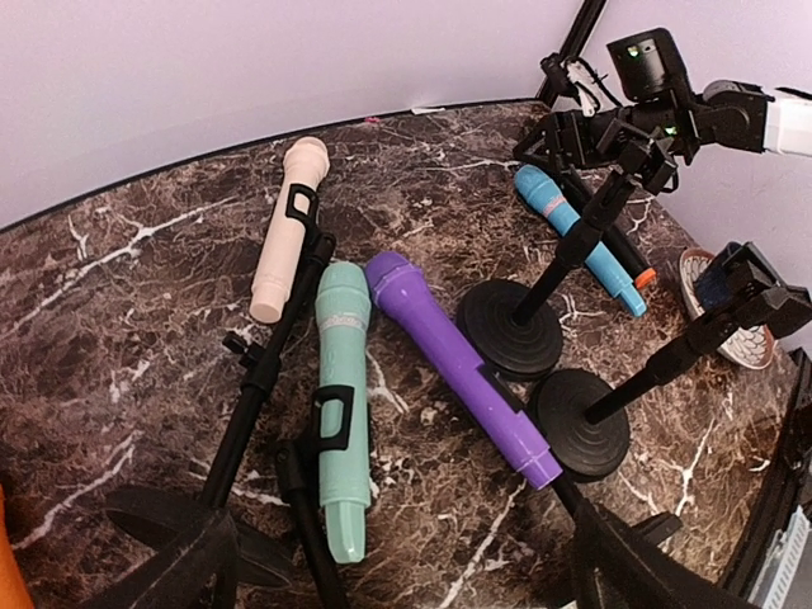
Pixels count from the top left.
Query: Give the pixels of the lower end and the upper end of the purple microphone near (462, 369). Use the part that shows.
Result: (549, 481) and (374, 257)
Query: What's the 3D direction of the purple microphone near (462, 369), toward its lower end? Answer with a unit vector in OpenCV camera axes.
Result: [0.56, 0.71, -0.42]
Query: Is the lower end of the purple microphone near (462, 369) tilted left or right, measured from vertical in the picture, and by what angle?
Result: right by 38 deg
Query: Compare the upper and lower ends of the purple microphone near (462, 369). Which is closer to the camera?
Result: lower
